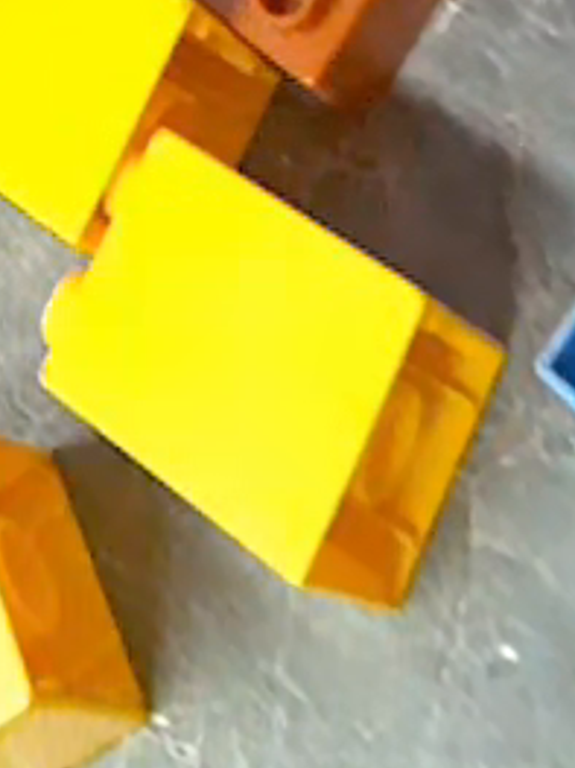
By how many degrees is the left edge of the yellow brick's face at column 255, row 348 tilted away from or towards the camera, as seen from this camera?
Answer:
22° away from the camera
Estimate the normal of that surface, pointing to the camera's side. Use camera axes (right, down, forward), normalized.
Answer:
[-0.36, -0.14, -0.92]
